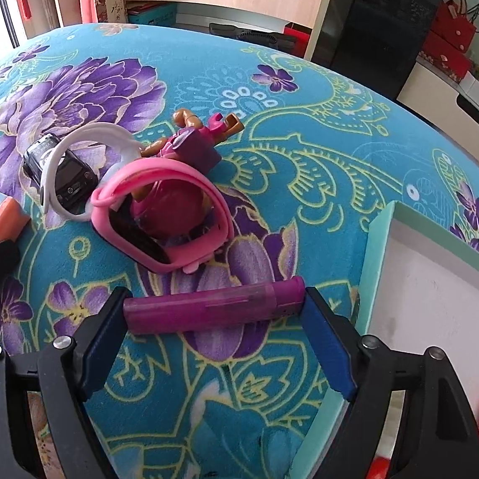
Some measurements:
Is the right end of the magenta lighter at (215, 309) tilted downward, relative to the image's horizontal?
no
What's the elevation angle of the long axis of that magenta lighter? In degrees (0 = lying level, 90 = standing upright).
2 deg
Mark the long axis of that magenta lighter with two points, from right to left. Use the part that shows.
(306, 292) and (124, 319)
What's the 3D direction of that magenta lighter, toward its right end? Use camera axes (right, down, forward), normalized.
x=0.98, y=-0.14, z=0.17
